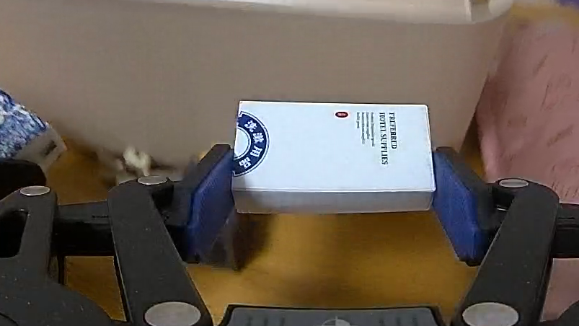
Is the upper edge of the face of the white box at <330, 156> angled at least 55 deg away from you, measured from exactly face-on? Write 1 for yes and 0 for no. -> 0
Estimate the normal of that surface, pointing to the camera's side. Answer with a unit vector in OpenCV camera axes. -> x=-0.02, y=-0.53, z=-0.85
